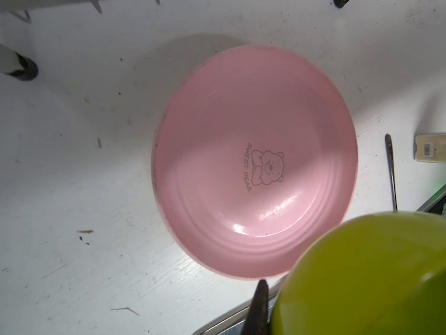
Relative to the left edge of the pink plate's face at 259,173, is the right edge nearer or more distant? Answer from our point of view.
More distant.

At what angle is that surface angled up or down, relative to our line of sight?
7 degrees down.

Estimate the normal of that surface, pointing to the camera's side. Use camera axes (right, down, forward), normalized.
(0.18, 0.09, -0.98)

